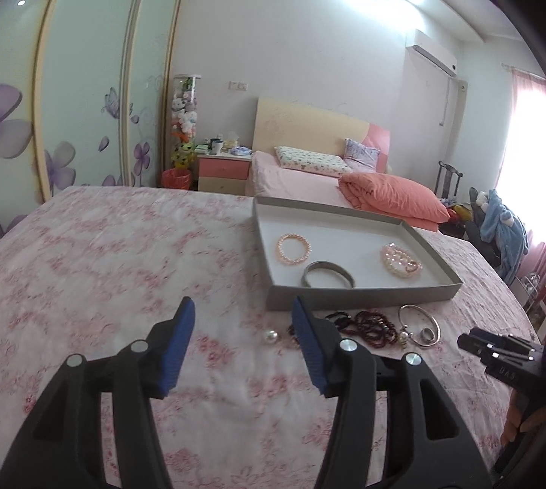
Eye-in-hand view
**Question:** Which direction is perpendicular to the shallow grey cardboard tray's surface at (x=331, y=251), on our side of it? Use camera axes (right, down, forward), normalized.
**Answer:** [0.19, -0.81, -0.55]

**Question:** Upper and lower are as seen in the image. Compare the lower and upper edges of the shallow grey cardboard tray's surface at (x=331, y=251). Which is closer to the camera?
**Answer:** the lower edge

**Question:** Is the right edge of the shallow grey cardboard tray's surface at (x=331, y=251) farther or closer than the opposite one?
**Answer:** farther

